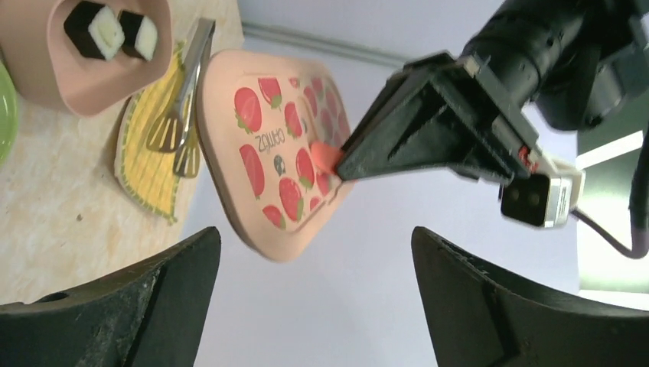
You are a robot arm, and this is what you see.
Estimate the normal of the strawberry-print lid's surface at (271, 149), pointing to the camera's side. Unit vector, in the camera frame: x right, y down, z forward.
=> (0.88, -0.16, -0.44)
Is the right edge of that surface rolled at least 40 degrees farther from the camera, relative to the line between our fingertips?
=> yes
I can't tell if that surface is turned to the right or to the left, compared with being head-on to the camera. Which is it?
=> to the right
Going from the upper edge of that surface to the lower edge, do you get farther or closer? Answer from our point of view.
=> closer
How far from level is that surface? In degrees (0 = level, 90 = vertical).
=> 35 degrees
